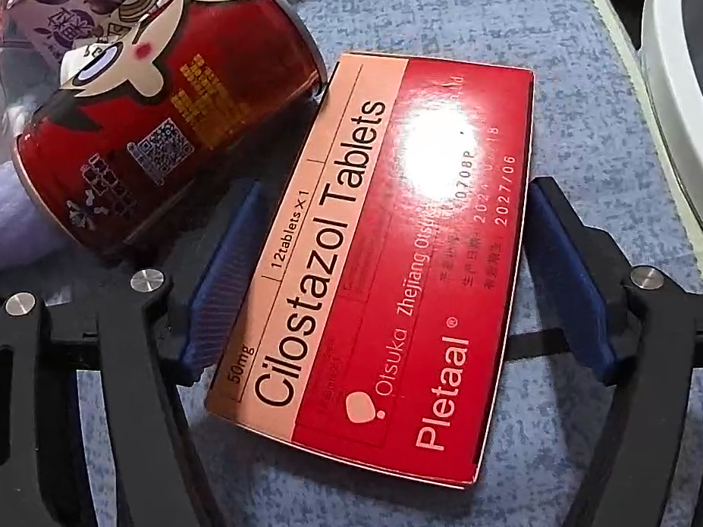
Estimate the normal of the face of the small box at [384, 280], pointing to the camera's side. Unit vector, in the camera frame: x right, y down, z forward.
[-0.16, -0.36, -0.92]
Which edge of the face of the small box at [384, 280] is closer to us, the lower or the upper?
Lower
